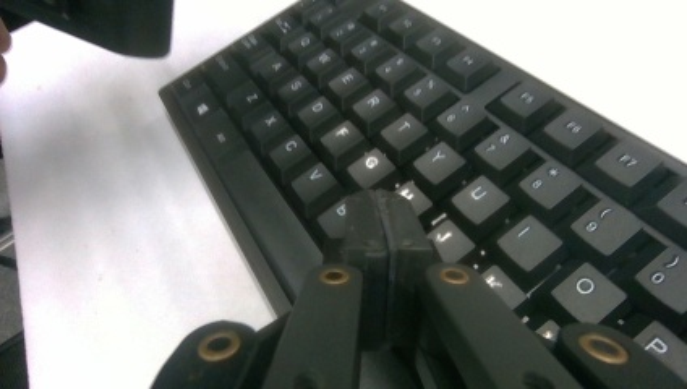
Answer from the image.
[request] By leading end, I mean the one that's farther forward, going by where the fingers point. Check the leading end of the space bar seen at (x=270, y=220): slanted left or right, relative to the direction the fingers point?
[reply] Left.
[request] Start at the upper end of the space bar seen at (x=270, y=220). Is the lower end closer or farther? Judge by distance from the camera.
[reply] Closer.
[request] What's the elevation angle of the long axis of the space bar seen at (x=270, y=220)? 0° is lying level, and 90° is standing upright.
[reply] 0 degrees.
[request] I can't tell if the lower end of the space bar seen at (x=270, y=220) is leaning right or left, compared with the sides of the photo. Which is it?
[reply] Right.
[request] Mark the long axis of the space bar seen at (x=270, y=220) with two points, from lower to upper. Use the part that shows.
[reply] (x=312, y=287) and (x=228, y=152)
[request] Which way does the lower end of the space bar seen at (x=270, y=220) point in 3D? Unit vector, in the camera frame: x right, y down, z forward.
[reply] x=0.54, y=0.66, z=-0.52
